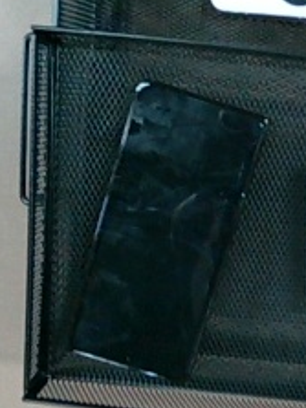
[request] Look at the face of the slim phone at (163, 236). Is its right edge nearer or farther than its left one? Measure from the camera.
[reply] nearer
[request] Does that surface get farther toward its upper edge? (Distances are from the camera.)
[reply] no
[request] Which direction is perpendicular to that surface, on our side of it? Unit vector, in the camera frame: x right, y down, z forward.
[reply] [-0.22, 0.16, -0.96]
